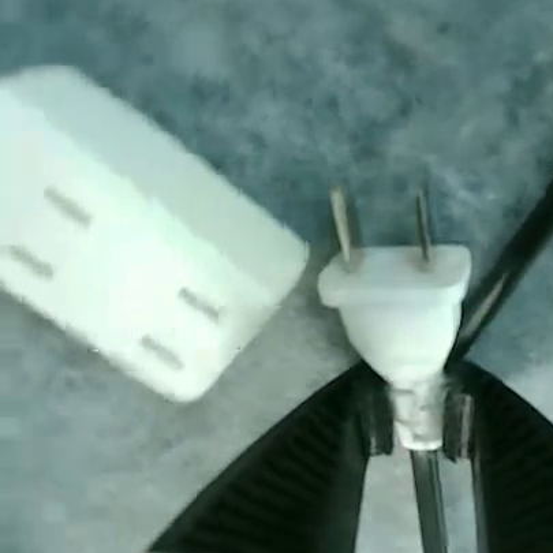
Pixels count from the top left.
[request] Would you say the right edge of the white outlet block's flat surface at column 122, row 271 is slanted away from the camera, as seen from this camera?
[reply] No
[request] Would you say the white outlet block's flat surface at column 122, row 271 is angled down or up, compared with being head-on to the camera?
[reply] Down
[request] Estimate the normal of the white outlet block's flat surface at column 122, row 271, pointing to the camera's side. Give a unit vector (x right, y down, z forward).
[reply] (-0.30, 0.45, -0.84)
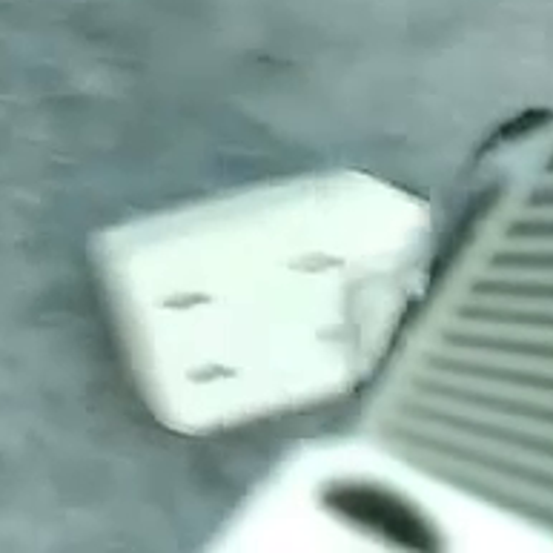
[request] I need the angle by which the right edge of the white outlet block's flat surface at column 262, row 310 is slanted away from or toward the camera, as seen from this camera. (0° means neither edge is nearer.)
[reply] 18° away
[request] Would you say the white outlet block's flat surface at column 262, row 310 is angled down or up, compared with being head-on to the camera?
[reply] Down
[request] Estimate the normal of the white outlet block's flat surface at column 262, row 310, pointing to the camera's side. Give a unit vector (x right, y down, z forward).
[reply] (0.30, 0.19, -0.93)
